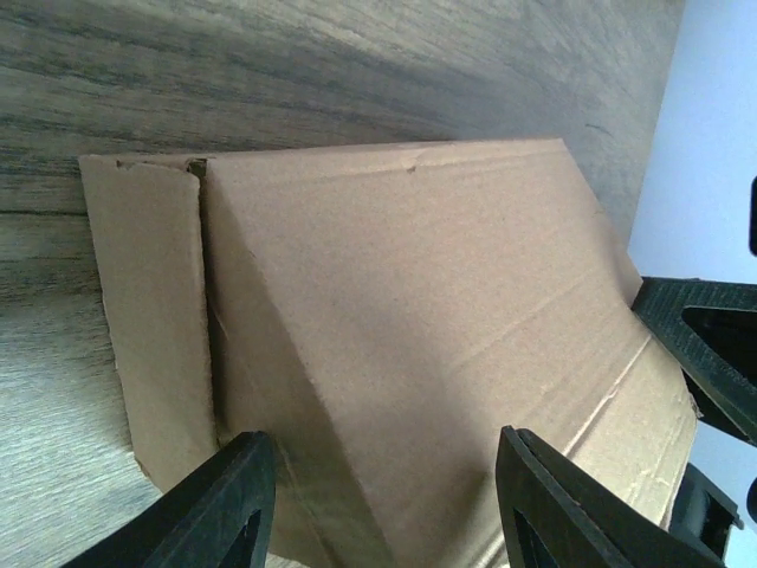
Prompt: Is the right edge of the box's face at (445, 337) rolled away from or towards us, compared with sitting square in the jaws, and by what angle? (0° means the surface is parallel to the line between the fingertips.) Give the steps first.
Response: Normal (right, down, forward): (0.61, -0.38, -0.70)
Line between the fingertips: (1.00, -0.01, -0.02)
Result: 39° away

